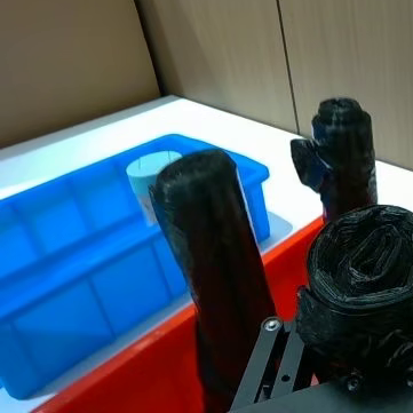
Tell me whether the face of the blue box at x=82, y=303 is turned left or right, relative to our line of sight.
right
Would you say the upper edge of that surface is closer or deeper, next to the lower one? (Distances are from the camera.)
closer
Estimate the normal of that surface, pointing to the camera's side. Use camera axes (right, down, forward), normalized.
(0.57, 0.35, -0.74)
